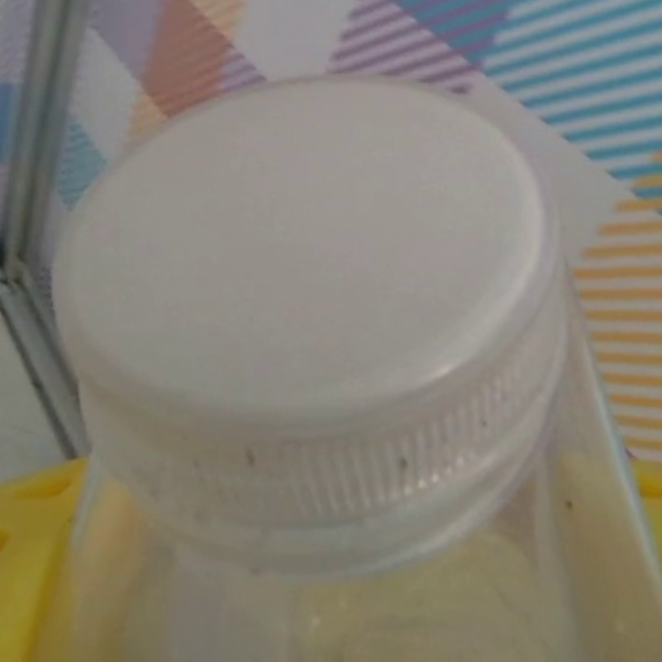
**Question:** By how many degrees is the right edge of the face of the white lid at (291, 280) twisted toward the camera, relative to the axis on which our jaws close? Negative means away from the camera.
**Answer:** 5

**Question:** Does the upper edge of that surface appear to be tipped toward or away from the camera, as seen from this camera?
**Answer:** away from the camera

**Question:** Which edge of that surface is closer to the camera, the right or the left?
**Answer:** the right edge

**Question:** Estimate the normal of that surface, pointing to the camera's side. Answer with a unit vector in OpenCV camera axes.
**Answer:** (-0.10, -0.61, -0.79)

